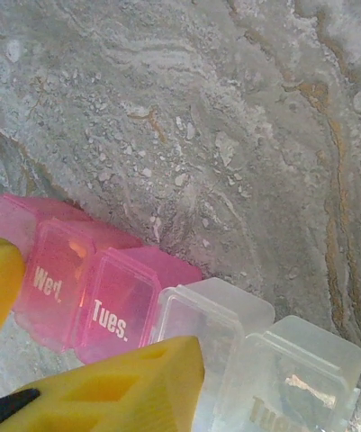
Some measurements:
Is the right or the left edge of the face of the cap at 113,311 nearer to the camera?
right
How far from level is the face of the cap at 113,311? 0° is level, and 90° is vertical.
4°
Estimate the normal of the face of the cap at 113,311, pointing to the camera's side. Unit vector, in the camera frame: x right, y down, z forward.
[-0.62, -0.04, -0.78]
